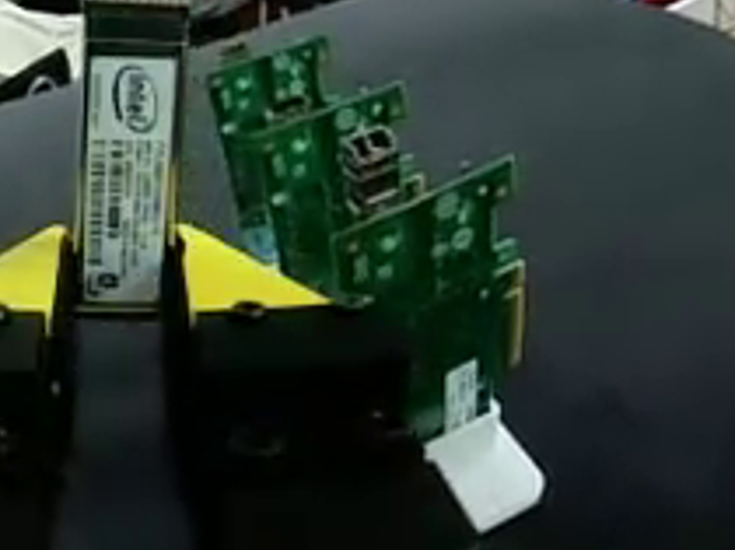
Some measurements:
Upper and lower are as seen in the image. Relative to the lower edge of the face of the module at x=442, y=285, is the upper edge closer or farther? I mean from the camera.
Closer.
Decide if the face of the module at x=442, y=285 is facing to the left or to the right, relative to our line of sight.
Right.
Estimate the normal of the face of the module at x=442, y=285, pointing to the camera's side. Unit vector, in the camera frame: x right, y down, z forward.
x=0.44, y=0.51, z=-0.74
